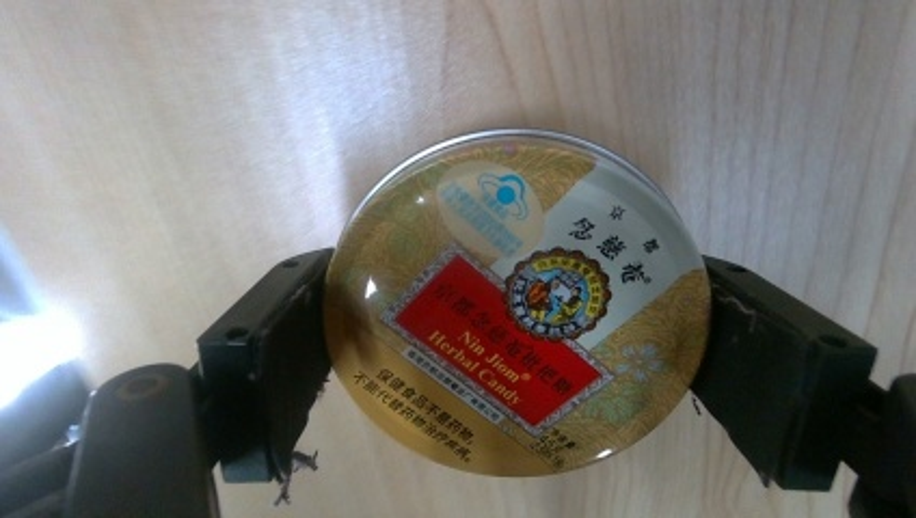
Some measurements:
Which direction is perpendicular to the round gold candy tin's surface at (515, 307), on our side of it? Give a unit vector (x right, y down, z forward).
[-0.07, 0.34, -0.94]
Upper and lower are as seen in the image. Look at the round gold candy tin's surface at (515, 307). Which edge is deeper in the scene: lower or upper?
Lower.
